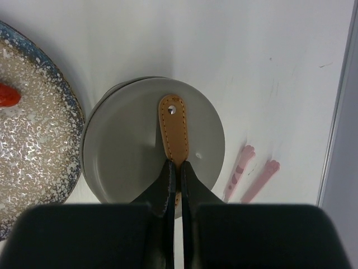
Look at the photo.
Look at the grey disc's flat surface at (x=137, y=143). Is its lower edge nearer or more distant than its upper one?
more distant
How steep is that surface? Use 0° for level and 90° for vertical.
4°
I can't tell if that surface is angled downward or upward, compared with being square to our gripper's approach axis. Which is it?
upward
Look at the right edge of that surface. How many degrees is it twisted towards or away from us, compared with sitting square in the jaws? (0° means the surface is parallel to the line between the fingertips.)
away from us by 17°
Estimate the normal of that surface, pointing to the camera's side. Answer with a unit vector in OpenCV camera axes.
[0.28, 0.14, -0.95]
